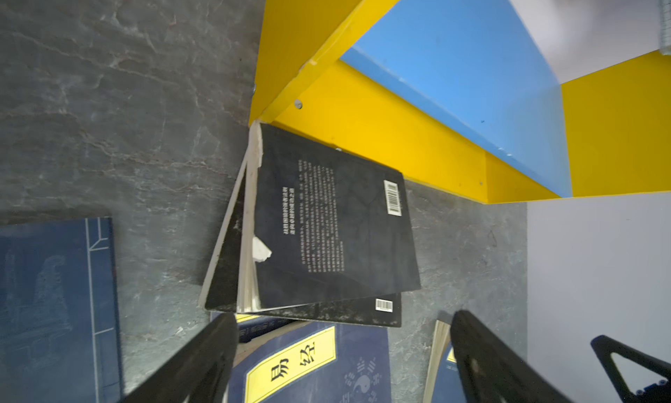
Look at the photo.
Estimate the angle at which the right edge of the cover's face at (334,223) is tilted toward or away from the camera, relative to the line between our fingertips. 41° away from the camera
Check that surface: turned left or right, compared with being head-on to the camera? right
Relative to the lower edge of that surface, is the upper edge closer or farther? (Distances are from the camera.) farther
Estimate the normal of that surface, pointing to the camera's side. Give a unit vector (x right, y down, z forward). (0.65, -0.28, -0.71)
